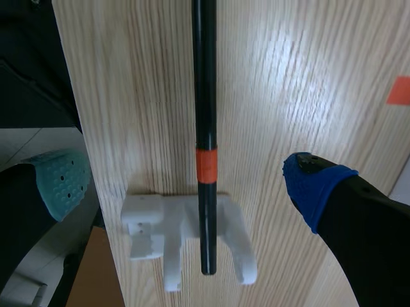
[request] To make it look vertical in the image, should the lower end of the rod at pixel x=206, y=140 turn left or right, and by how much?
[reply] turn it 1° left
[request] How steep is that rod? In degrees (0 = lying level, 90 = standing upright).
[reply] 6°
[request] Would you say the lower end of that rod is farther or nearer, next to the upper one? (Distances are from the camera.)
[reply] farther
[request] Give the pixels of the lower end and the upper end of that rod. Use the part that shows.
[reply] x=210, y=274 and x=202, y=0
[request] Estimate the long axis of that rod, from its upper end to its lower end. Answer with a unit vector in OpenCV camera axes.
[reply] x=0.03, y=0.90, z=0.44
